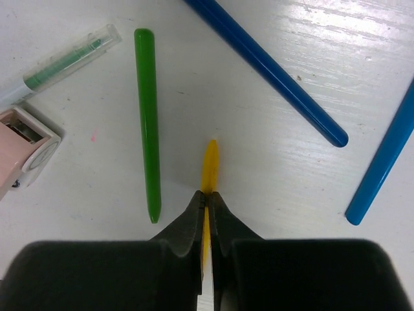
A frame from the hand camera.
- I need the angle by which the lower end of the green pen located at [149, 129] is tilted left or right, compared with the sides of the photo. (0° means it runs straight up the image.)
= right by 3 degrees
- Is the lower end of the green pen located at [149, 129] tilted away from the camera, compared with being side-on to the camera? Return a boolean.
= true
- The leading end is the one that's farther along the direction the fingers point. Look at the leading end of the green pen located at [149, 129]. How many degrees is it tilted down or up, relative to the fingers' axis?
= up by 71 degrees
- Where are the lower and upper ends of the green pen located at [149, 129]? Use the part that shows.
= [155, 223] and [144, 28]
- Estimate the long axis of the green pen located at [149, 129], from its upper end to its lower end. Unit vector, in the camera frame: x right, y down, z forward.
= [-0.06, 0.87, 0.48]
